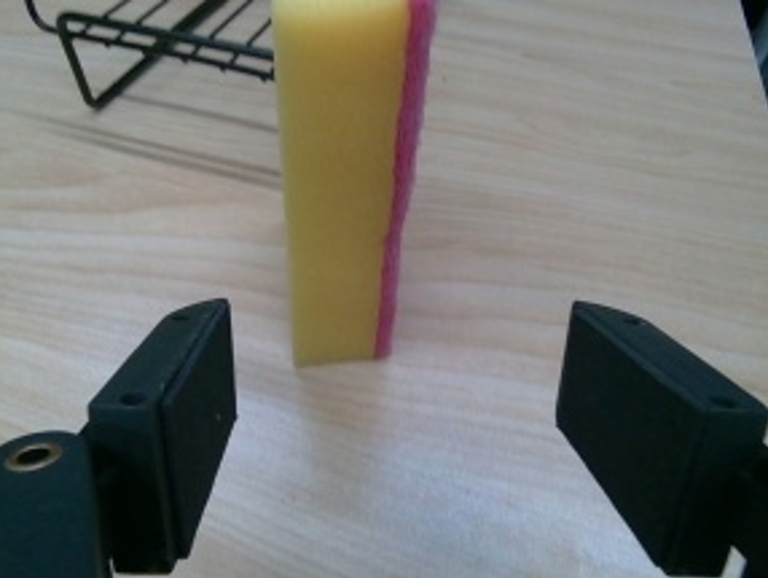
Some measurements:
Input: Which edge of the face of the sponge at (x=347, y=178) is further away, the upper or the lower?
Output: the lower edge
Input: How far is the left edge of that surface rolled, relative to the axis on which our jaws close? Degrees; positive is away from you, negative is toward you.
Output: -6
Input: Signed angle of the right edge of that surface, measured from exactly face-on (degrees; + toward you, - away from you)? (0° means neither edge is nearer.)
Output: -8
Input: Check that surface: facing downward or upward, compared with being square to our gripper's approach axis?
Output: downward
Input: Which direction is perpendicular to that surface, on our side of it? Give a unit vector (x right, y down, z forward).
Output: [0.15, 0.75, -0.65]
